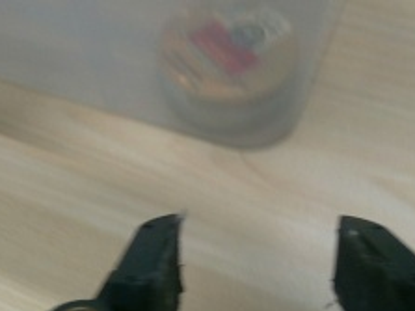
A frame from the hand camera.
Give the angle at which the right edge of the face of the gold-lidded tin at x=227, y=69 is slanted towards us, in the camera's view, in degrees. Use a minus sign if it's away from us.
1
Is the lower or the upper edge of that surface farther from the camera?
the upper edge
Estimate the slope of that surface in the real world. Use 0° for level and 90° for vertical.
0°
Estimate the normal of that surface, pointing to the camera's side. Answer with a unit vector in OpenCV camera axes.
(-0.05, -0.60, -0.80)
